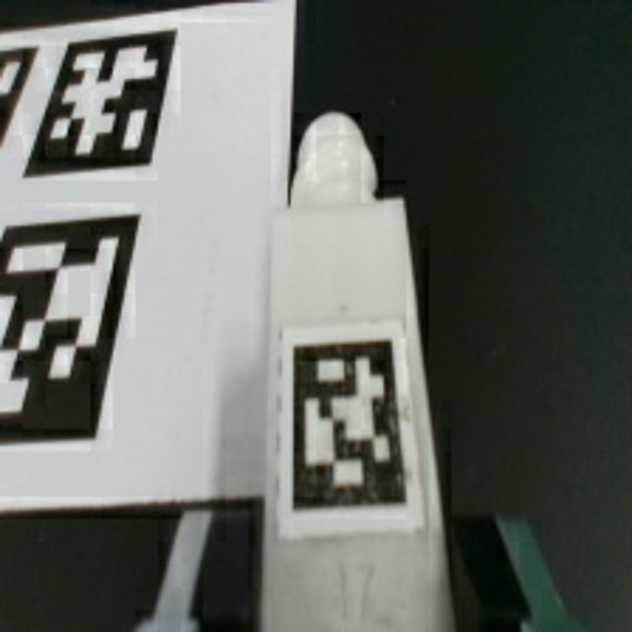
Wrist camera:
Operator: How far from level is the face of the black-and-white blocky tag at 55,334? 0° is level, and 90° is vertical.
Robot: 0 deg
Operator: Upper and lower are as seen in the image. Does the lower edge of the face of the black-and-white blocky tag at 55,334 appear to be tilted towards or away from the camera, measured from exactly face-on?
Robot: towards the camera
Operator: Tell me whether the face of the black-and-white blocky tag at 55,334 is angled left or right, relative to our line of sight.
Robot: left
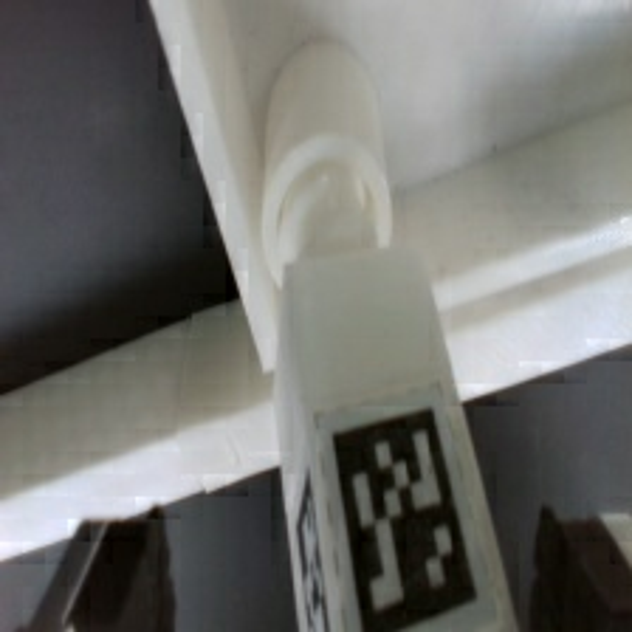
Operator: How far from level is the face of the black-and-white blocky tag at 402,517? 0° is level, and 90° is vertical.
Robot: 79 deg
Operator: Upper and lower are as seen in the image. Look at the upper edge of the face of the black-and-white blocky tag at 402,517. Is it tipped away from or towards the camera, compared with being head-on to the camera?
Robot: away from the camera
